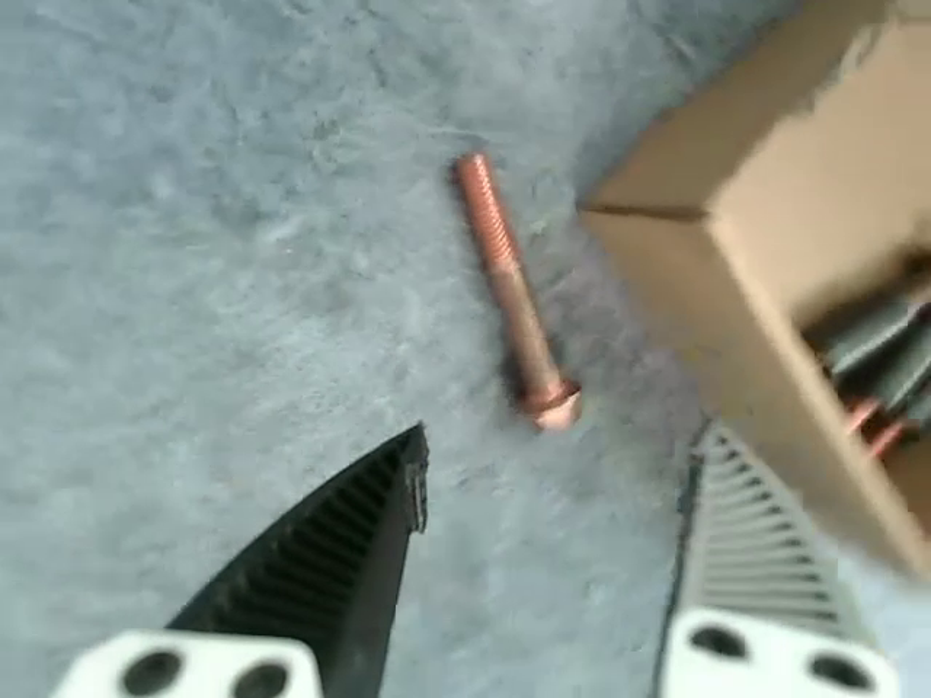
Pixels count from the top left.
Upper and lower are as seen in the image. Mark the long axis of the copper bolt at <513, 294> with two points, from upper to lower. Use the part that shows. <466, 155> and <559, 430>
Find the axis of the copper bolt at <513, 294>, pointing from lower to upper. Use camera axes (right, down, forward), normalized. x=-0.33, y=-0.88, z=-0.33
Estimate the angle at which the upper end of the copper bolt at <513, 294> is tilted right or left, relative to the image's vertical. Left by 19 deg.
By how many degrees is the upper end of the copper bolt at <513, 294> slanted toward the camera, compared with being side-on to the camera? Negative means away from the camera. 17
